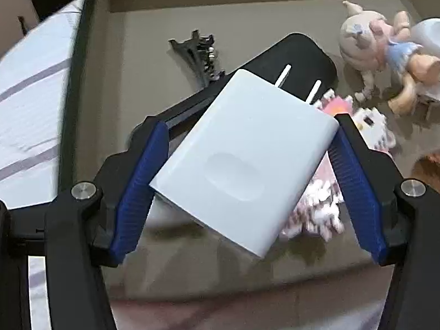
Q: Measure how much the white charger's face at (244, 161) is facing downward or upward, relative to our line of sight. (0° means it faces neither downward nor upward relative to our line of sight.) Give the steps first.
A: Normal (right, down, forward): x=0.03, y=-0.21, z=-0.98
Result: Up by 13 degrees
